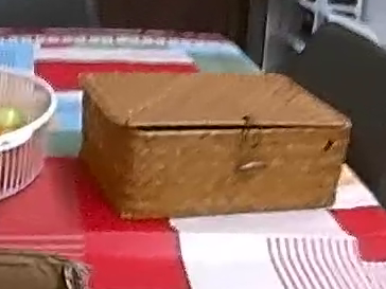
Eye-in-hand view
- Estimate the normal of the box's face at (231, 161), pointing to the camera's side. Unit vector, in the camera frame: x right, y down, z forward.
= x=0.39, y=0.37, z=-0.84
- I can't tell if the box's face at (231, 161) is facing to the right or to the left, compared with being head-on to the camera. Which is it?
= right
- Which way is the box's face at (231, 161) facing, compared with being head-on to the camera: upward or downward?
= down
